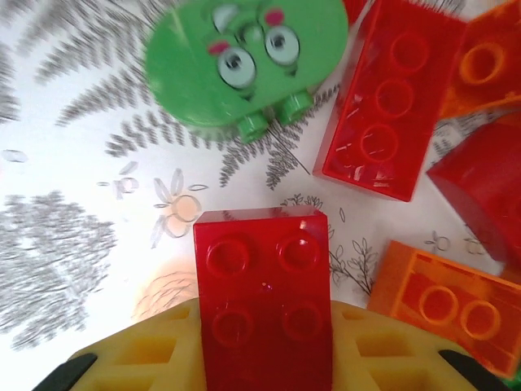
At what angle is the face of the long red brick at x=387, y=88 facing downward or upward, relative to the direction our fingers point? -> Up by 23 degrees
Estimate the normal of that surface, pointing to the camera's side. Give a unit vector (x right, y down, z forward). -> [-0.01, 0.03, -1.00]
